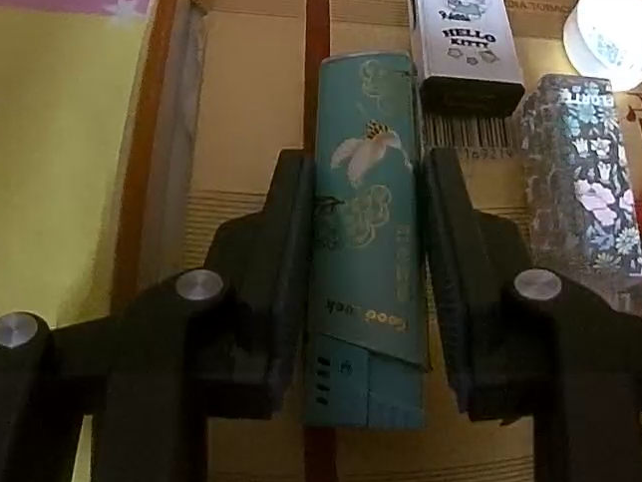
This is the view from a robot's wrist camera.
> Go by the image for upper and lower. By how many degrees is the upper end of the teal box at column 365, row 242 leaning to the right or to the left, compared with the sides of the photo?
0 degrees
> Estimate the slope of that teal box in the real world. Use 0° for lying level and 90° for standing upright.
6 degrees
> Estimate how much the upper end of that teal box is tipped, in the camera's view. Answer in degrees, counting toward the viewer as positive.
-15
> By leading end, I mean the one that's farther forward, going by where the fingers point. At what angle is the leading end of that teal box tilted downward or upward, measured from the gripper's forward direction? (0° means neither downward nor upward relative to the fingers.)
39 degrees up
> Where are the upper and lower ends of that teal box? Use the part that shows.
column 366, row 53 and column 364, row 428
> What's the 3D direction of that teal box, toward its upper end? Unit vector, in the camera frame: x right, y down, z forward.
[0.04, -0.97, 0.23]
